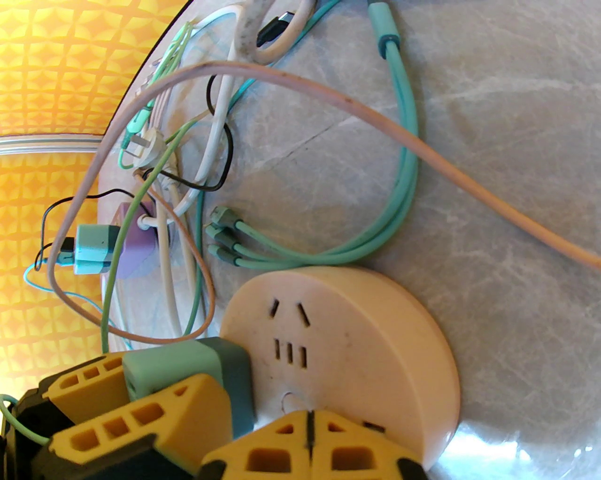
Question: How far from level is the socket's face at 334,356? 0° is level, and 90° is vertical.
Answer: 2°

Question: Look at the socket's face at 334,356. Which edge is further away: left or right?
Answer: The left edge

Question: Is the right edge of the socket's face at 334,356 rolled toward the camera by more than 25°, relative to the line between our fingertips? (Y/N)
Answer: Y

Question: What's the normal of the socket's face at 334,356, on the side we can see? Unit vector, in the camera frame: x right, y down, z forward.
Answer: [-0.68, 0.00, -0.73]

